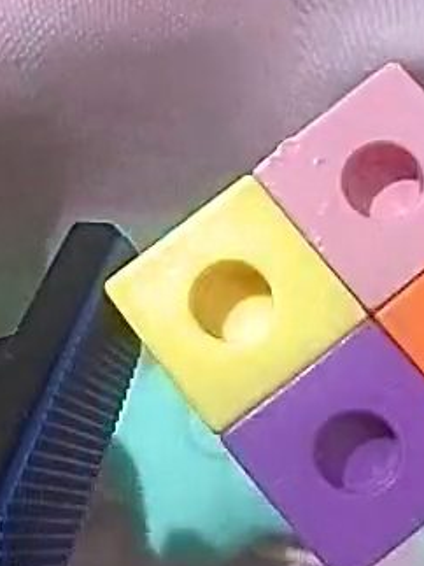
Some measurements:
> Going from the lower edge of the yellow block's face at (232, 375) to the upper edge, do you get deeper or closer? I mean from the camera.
Deeper.
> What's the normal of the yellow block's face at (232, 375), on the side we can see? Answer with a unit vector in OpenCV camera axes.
x=-0.29, y=-0.26, z=-0.92
